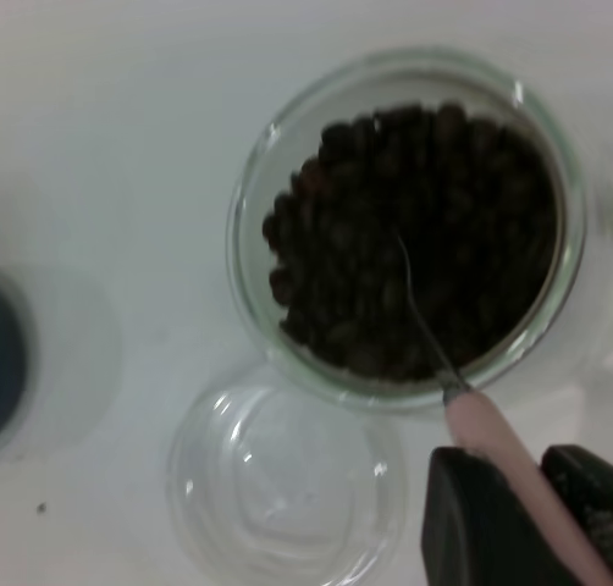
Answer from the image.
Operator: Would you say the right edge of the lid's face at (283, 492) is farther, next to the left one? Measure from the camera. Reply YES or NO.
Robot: NO
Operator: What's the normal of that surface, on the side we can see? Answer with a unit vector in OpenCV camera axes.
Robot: (-0.43, -0.08, -0.90)
